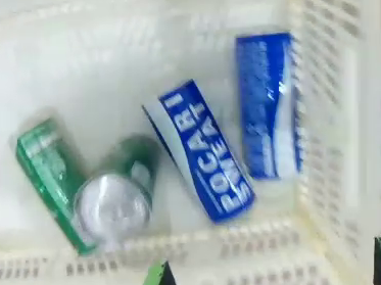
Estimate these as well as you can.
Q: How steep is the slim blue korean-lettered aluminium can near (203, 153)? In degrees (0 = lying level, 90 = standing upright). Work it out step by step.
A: Ends: lower (236, 215); upper (171, 90)
Axis, upper to lower (right, down, forward): [0.46, 0.88, 0.13]
Up: [0.00, 0.24, -0.97]
Result: 4°
